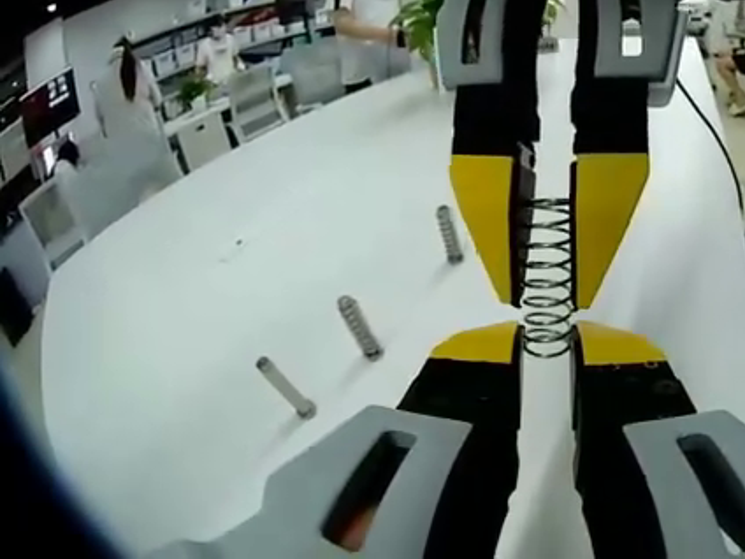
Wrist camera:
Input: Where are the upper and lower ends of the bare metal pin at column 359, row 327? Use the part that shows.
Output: column 343, row 296 and column 376, row 358
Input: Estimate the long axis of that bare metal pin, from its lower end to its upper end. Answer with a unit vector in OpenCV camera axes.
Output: x=-0.30, y=-0.76, z=-0.58
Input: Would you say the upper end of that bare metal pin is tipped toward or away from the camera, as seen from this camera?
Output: toward
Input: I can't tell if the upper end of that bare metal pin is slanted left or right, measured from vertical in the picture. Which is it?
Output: left
